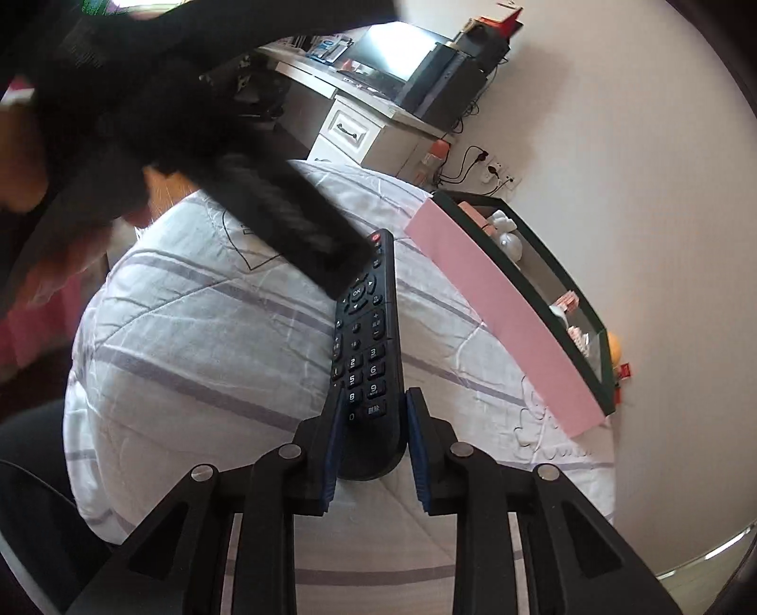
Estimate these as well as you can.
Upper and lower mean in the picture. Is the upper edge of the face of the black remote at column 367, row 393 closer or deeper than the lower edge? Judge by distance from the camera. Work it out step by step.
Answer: Normal (right, down, forward): [-0.63, -0.53, -0.58]
Result: deeper
